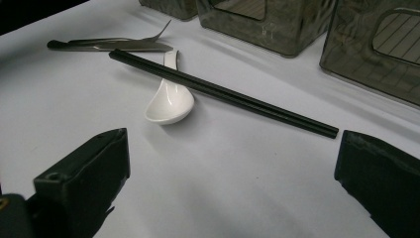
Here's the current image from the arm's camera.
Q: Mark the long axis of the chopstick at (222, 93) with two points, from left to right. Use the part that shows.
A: (110, 52) and (336, 136)
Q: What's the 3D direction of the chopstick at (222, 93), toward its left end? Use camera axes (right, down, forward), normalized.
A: [-0.85, -0.37, 0.38]
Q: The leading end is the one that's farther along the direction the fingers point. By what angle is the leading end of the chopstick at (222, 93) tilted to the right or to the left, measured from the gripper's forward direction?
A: 61 deg left
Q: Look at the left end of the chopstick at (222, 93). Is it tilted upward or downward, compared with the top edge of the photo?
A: up
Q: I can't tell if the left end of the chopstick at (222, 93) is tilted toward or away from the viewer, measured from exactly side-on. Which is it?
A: away
